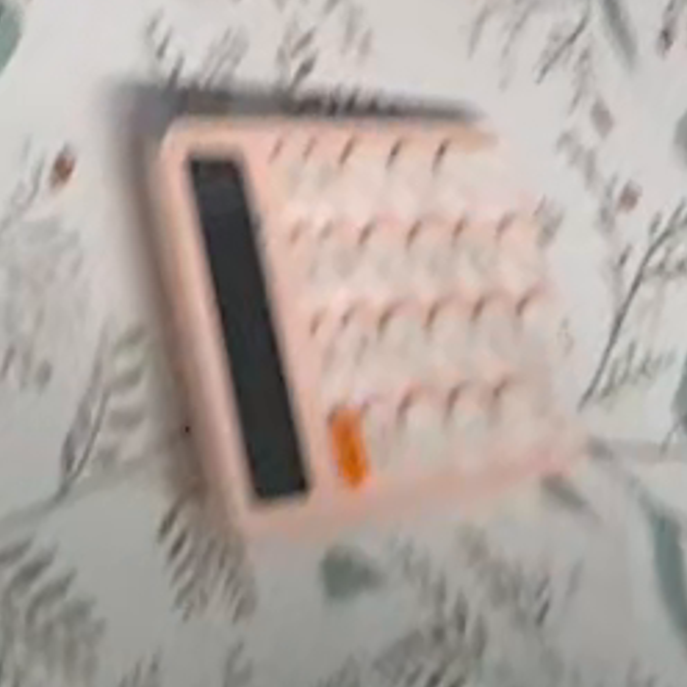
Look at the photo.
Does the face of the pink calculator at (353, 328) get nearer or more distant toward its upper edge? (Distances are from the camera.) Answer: more distant
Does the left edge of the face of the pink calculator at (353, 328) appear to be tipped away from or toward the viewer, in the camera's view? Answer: toward the viewer
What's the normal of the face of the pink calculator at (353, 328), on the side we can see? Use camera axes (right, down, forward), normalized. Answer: x=0.75, y=-0.21, z=-0.63
